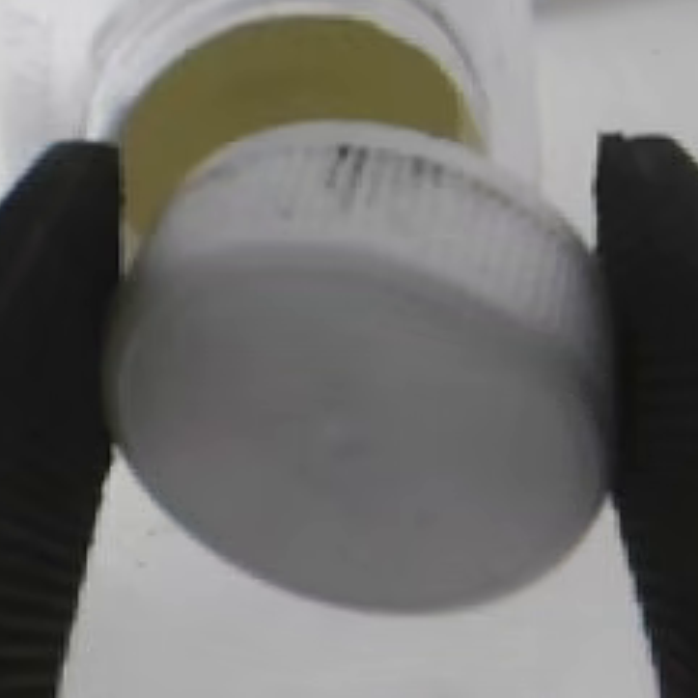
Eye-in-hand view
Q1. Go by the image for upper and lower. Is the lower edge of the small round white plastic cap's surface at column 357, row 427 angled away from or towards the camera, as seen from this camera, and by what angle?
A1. away by 39°

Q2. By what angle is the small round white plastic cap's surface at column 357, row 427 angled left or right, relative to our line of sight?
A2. left by 12°

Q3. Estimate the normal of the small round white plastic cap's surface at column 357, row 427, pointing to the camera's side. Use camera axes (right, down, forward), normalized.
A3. x=-0.17, y=0.59, z=-0.79

